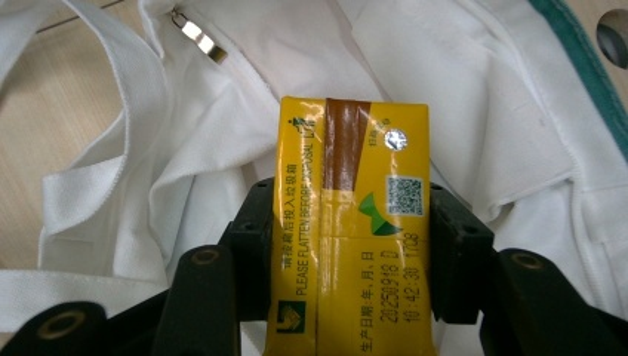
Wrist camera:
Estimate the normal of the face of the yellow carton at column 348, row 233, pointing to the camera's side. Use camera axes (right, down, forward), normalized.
x=-0.02, y=-0.17, z=-0.98
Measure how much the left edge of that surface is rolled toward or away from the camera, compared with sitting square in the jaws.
Away by 1°
